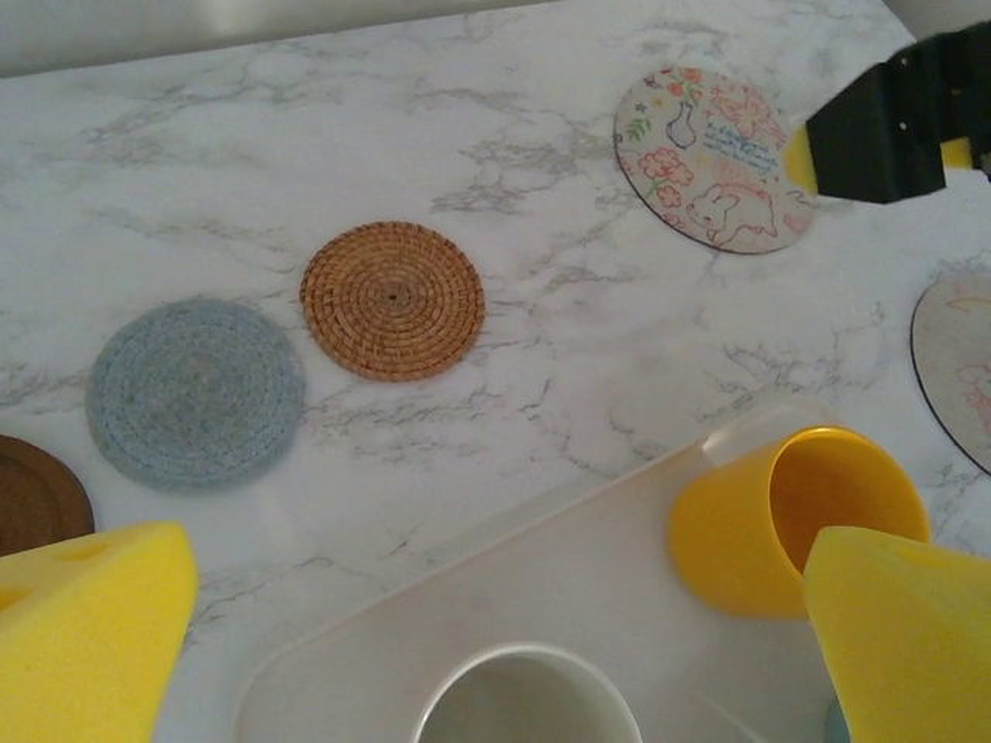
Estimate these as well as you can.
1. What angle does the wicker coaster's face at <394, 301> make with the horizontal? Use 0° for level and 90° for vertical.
0°
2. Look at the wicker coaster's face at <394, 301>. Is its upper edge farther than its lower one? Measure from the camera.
yes
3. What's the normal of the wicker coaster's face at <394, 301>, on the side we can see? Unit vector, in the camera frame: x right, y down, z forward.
[0.21, -0.39, -0.90]
